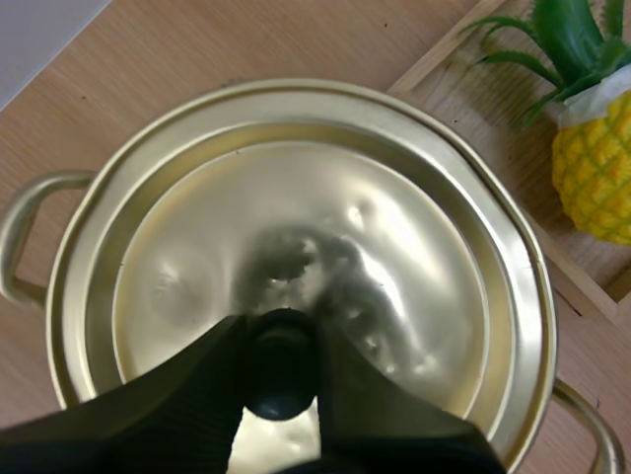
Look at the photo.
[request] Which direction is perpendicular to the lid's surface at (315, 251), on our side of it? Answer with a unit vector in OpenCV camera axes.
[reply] [-0.06, 0.06, -1.00]
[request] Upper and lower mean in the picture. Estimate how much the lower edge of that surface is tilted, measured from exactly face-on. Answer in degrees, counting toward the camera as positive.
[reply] -6
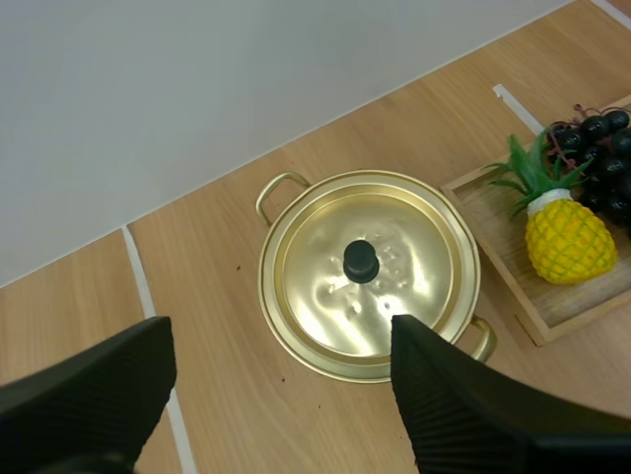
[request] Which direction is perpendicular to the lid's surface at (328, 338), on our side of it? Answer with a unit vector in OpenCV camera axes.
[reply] [-0.23, -0.37, -0.90]
